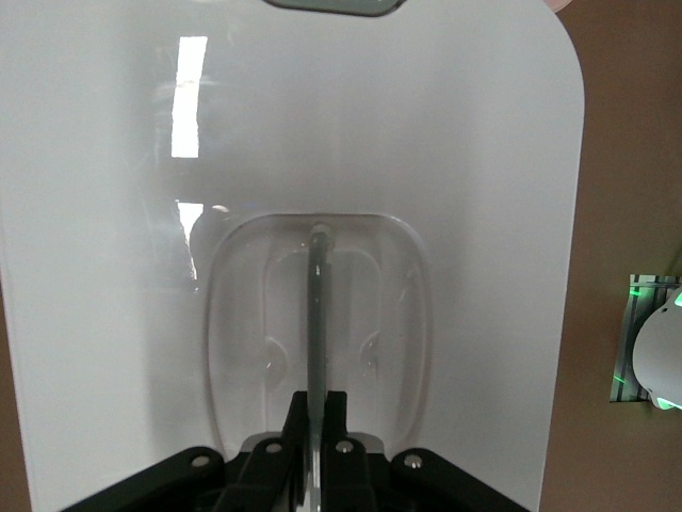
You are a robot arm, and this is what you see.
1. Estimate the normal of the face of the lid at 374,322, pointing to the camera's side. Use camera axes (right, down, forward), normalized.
[0.08, 0.13, -0.99]
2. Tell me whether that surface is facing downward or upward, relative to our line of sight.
Down.
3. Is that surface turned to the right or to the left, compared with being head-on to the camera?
Right.
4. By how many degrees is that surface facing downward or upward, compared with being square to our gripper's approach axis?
Down by 3 degrees.
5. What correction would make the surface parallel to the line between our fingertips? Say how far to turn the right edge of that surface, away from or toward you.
Turn it toward me by 5 degrees.
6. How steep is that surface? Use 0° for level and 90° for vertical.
9 degrees.
